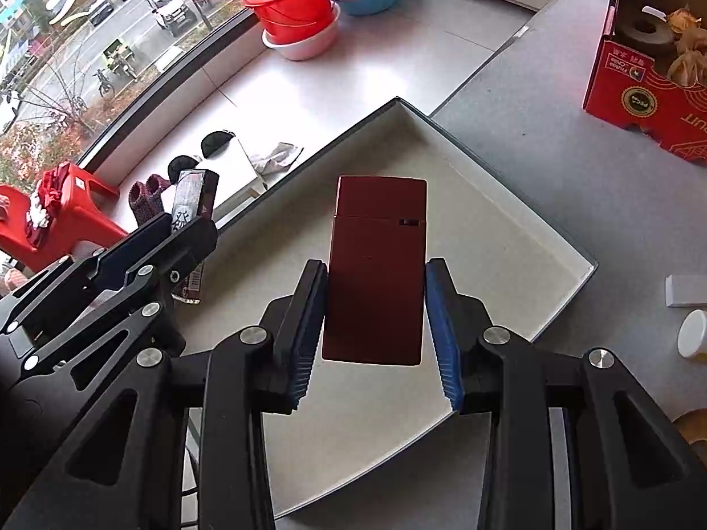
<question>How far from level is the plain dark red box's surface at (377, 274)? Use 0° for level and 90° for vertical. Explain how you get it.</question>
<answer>Normal (right, down, forward): [-0.09, -0.14, -0.99]
Up: [-0.25, -0.30, -0.92]
Result: 14°</answer>
